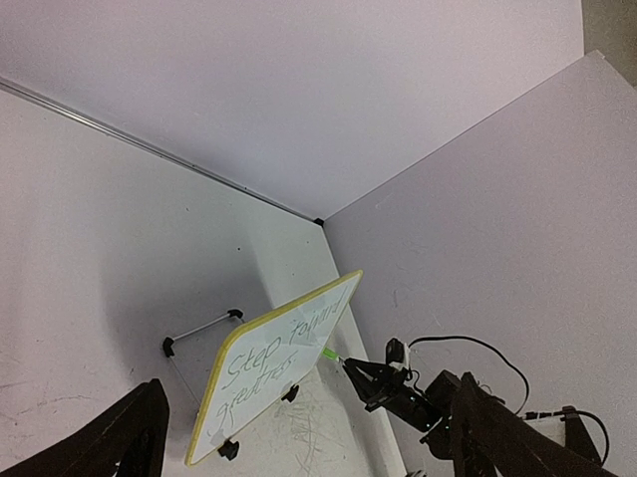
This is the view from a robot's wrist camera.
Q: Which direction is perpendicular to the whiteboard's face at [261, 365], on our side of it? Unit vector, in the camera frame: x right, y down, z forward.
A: (0.81, 0.46, -0.35)
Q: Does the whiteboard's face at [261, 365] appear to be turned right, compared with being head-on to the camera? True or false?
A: true
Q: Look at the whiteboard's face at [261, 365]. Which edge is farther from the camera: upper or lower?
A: lower
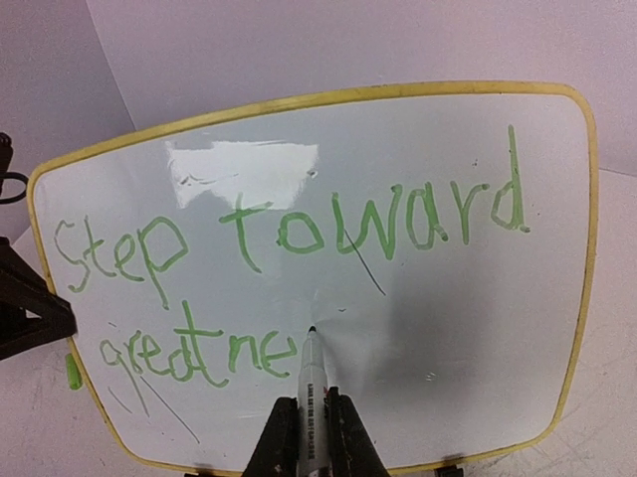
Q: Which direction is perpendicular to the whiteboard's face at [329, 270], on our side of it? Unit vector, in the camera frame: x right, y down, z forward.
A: (-0.07, 0.24, -0.97)
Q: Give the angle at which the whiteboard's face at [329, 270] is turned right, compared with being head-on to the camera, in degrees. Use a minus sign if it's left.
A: -2
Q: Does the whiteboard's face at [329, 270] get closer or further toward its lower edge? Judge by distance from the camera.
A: further
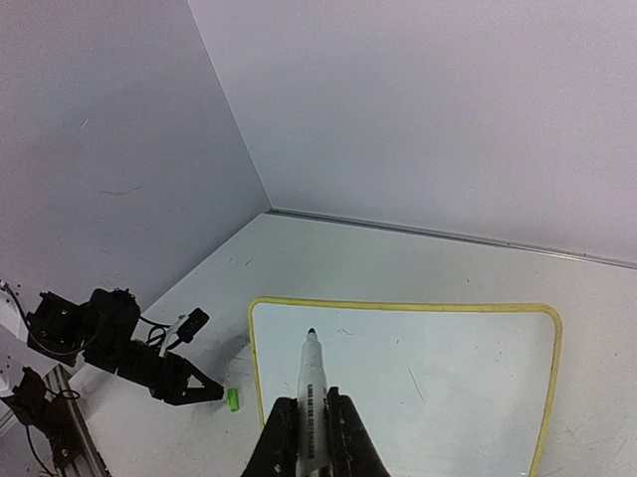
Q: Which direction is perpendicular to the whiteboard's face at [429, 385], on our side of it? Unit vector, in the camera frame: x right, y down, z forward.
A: (-0.48, 0.05, -0.87)
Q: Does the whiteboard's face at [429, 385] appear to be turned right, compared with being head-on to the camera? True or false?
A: false
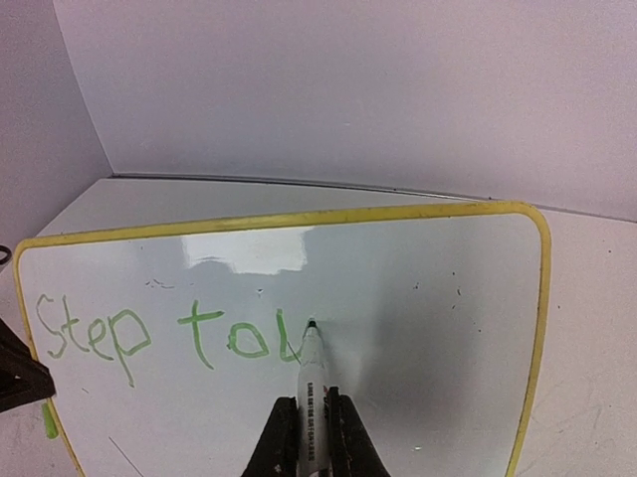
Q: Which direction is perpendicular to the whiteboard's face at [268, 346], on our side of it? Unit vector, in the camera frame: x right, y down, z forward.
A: (-0.04, 0.14, -0.99)
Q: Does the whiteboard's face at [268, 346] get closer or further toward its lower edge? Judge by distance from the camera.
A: further
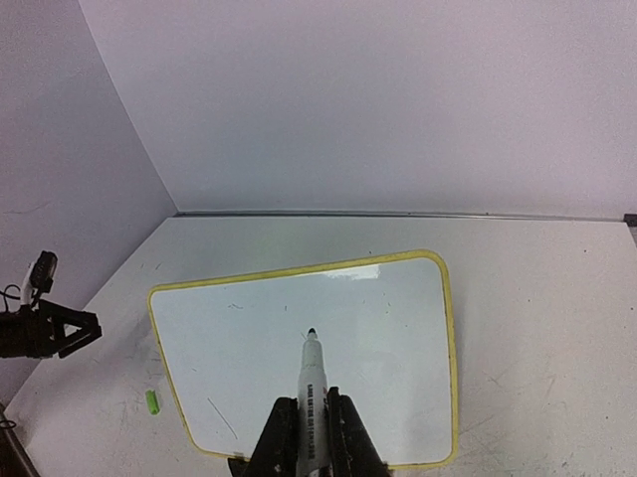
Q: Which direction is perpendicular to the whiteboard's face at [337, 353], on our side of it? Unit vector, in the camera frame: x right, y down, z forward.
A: (-0.26, 0.10, -0.96)
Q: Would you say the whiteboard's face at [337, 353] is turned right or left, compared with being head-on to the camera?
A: left
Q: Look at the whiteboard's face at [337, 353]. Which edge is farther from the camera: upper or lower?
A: lower
